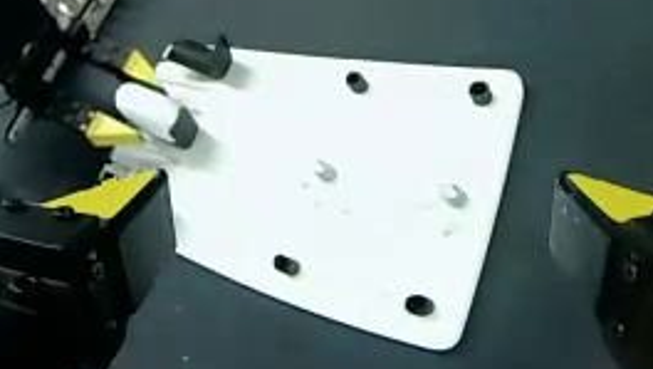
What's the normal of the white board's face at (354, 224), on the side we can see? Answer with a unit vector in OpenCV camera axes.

[-0.44, -0.34, -0.83]

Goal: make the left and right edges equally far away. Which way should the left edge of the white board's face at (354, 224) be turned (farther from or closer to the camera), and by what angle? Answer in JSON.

{"turn": "closer", "degrees": 25}

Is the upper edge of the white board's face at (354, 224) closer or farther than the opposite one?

farther

